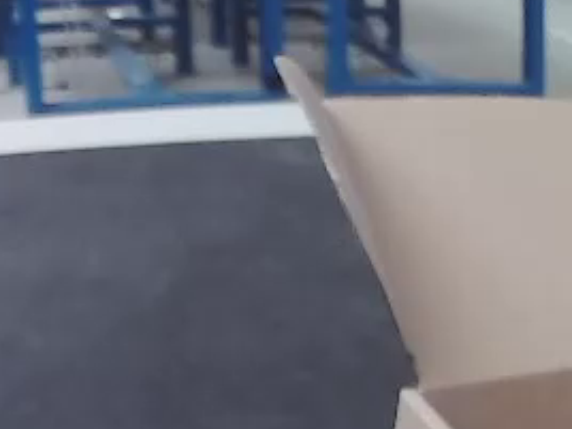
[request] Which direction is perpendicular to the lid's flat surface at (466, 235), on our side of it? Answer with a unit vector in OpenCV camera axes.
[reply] (0.24, -0.59, -0.77)
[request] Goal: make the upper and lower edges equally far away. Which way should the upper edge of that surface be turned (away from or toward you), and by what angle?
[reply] Turn it toward me by 38°.
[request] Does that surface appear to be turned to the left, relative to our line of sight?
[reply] No.
